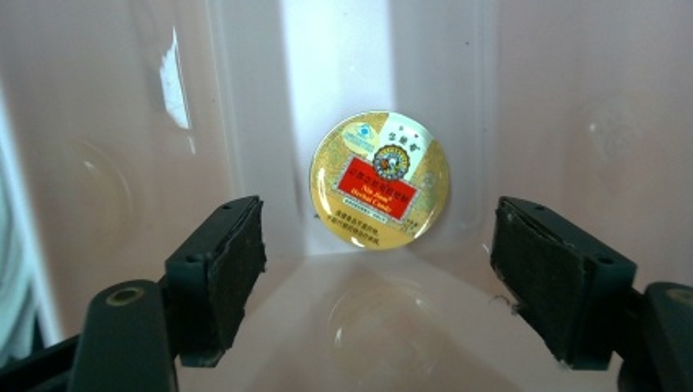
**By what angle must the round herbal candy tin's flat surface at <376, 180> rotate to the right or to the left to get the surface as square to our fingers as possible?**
turn it left by 2 degrees

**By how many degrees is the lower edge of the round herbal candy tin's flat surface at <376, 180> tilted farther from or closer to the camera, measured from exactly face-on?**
farther by 7 degrees

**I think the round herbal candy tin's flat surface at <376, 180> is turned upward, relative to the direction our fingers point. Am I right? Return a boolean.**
true

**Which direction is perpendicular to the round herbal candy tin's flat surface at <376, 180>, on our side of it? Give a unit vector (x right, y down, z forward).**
(0.03, 0.16, -0.99)

